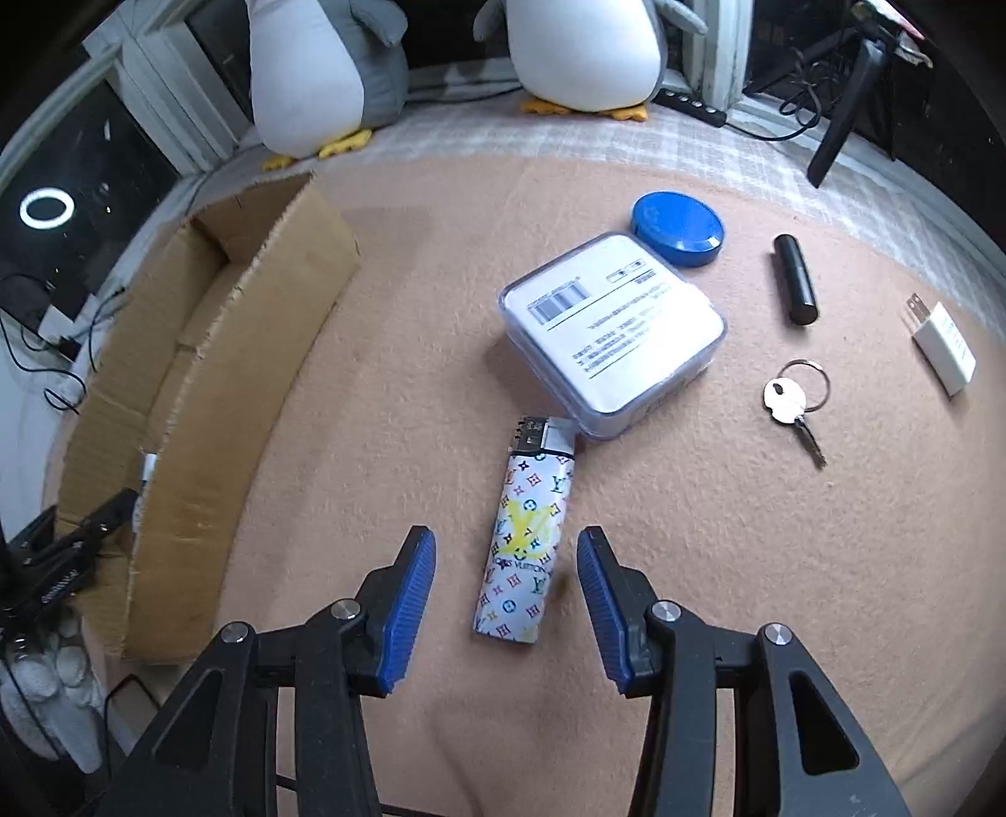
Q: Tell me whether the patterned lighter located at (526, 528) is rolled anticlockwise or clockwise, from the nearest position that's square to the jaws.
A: clockwise
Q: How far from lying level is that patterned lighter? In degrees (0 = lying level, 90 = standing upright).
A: 2 degrees
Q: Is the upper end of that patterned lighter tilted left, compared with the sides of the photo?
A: no
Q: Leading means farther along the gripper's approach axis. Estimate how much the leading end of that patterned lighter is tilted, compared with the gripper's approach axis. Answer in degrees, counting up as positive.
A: 60
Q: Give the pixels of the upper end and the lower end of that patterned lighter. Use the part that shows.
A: (545, 415) and (505, 641)
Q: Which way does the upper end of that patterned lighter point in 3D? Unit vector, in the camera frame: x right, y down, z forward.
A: (0.18, -0.93, 0.32)
